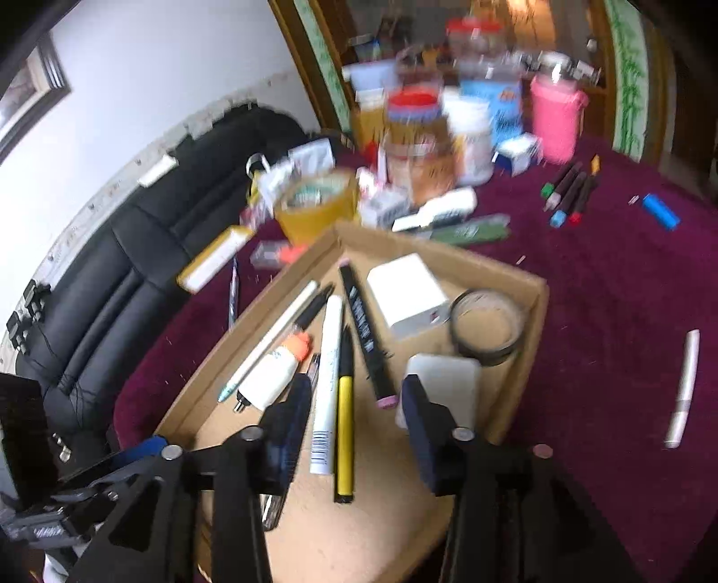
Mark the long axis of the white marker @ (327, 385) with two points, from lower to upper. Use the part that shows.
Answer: (320, 475) and (335, 295)
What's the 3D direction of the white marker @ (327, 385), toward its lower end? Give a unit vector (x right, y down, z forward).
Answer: (-0.03, 0.77, -0.64)
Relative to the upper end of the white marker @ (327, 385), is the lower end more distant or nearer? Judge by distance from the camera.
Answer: nearer
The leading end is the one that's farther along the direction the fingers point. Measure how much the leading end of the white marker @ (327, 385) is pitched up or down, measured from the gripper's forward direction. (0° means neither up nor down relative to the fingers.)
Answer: up by 39°
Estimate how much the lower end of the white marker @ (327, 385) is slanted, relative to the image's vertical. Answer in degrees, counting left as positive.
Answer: 5
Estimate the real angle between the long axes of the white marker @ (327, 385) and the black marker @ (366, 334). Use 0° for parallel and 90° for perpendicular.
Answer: 15°
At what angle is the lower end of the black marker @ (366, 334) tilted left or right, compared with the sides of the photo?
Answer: right by 17°
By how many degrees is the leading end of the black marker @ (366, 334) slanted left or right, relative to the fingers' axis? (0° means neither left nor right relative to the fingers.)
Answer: left by 16°
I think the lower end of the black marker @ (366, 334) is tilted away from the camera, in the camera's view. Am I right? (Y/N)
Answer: N
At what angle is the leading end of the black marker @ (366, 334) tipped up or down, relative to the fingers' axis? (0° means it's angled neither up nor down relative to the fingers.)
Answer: up by 36°
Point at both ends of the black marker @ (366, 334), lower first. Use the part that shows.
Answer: (388, 404) and (344, 264)
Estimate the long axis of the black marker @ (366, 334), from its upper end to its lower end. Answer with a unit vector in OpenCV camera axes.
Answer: (0.24, 0.71, -0.66)
